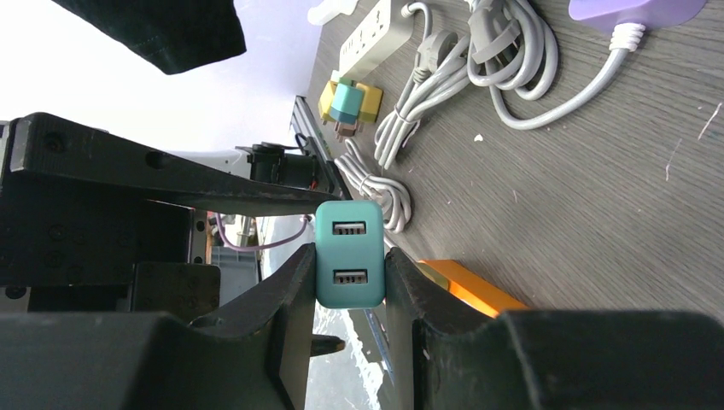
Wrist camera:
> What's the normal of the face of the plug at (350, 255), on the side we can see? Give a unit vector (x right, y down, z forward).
x=-0.02, y=-0.16, z=-0.99
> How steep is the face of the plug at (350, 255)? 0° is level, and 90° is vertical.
65 deg
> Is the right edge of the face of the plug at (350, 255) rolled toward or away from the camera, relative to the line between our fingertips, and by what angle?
2 deg toward the camera
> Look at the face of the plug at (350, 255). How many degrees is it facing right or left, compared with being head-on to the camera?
3 deg left
